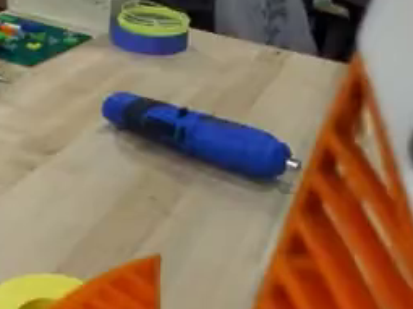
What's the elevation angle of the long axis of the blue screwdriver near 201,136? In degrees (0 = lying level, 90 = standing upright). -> 1 degree.
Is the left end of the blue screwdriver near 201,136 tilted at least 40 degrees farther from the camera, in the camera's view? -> No.
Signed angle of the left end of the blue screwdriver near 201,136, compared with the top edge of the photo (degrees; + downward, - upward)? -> -20
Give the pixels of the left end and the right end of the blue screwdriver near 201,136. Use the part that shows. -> 104,101 and 298,170
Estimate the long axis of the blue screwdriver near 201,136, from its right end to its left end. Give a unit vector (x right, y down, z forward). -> (-0.87, -0.33, 0.37)
